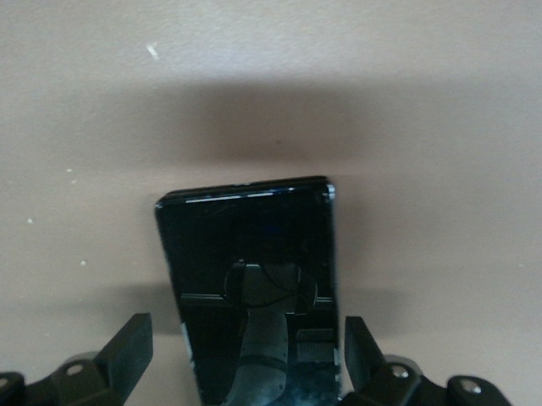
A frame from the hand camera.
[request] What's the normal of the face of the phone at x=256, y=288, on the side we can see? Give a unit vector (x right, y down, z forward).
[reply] x=-0.04, y=0.30, z=-0.95
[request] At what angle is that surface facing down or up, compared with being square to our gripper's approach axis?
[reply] Down by 11 deg
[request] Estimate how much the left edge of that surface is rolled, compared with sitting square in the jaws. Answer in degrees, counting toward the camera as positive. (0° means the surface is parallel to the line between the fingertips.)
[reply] -2
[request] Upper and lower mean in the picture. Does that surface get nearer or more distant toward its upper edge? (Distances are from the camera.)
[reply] Nearer
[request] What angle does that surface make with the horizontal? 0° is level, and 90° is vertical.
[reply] 3 deg
